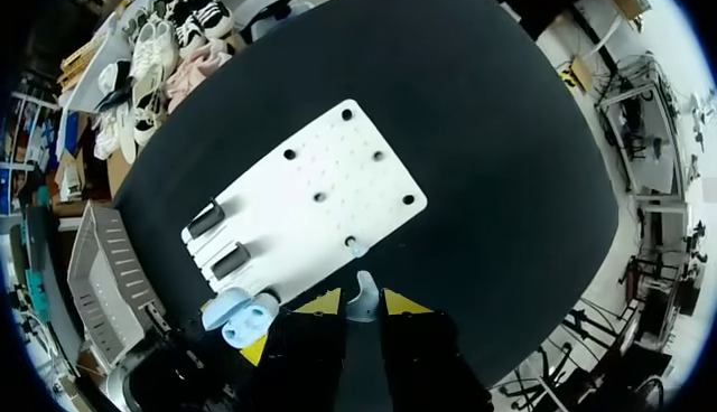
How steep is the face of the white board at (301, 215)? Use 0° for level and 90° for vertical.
0 degrees.
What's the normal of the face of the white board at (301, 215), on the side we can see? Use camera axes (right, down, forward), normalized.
[0.01, 0.02, -1.00]
